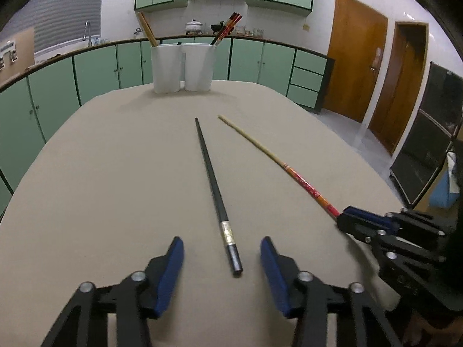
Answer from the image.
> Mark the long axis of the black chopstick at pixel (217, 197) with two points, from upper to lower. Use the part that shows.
(195, 117) and (239, 277)
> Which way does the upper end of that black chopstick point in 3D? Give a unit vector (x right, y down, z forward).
(-0.25, -0.64, 0.73)
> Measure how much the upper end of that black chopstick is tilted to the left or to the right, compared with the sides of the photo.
left by 15 degrees
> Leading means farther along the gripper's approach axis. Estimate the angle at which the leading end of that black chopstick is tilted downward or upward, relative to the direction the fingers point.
up by 33 degrees
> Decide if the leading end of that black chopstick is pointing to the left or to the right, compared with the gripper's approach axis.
left
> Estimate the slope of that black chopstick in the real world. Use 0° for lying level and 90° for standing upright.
0 degrees
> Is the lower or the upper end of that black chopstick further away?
upper
